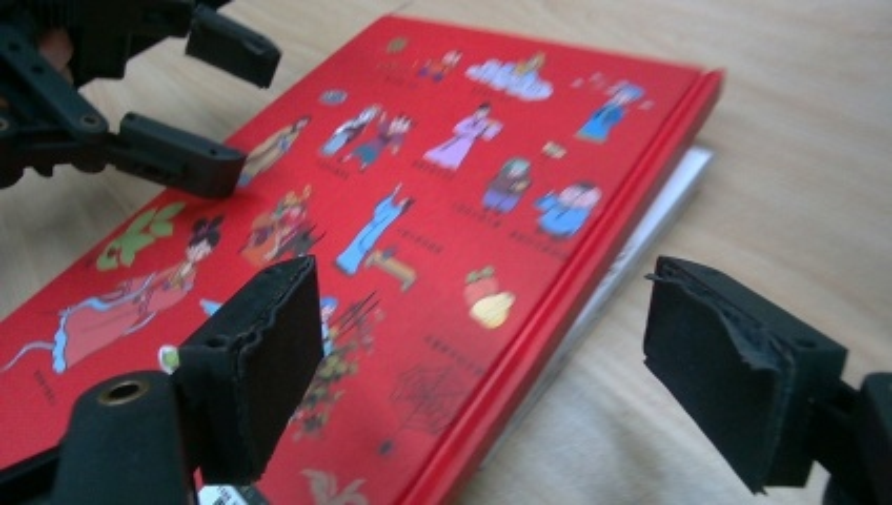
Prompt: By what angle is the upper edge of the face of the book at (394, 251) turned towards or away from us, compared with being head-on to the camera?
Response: 38° away

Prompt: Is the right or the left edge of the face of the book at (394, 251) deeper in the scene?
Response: left

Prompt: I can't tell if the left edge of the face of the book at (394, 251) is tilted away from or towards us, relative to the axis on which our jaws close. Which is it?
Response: away

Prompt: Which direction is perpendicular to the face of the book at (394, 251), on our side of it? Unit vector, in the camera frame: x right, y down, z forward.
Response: x=-0.21, y=-0.58, z=-0.78

